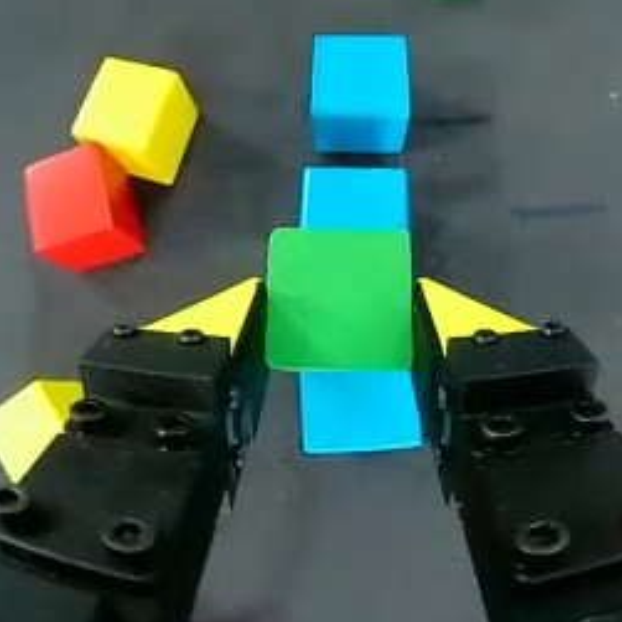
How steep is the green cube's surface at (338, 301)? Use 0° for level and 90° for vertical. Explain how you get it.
Normal (right, down, forward): (-0.07, -0.11, -0.99)
Up: (-0.08, -0.10, -0.99)
Result: 1°
